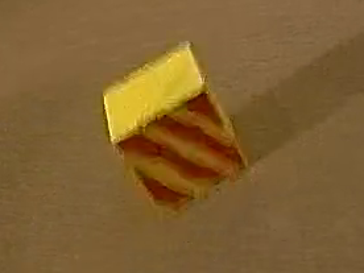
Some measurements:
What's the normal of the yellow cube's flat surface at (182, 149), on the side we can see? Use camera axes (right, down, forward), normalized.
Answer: (0.24, 0.53, -0.81)
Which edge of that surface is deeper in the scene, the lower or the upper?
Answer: the lower edge
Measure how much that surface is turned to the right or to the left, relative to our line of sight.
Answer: 17 degrees to the right
